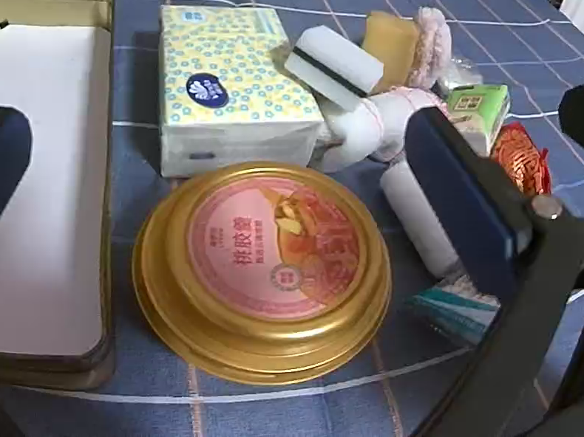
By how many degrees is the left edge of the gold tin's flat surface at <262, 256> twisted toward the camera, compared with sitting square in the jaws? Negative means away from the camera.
7
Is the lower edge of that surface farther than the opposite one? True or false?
false
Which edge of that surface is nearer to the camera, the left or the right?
left
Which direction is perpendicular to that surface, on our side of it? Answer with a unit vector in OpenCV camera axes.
[0.24, -0.55, -0.80]
